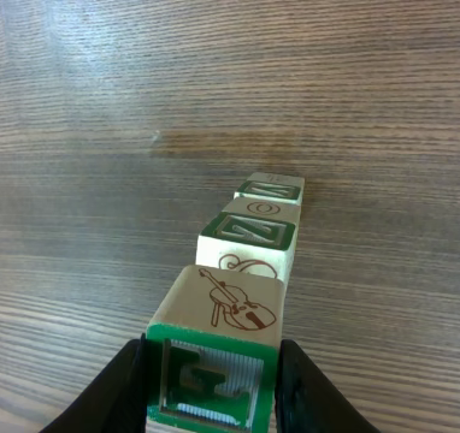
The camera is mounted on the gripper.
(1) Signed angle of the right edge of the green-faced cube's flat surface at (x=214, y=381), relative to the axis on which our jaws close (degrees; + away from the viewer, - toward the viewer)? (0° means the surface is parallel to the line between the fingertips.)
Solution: -12
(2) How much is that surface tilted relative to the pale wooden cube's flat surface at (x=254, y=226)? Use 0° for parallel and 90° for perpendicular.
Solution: 82 deg
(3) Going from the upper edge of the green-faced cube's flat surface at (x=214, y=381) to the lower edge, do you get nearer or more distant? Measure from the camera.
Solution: more distant
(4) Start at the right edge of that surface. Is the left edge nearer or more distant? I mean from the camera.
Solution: more distant
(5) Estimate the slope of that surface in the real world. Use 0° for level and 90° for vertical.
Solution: 8 deg
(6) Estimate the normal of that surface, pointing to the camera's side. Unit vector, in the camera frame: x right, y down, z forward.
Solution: (-0.18, 0.15, -0.97)
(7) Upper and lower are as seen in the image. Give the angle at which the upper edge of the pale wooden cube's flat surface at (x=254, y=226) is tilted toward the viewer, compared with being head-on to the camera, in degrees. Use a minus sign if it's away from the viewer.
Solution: -70
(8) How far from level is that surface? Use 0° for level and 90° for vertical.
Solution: 89 deg
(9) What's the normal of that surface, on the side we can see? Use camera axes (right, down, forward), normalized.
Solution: (0.08, -0.95, -0.32)
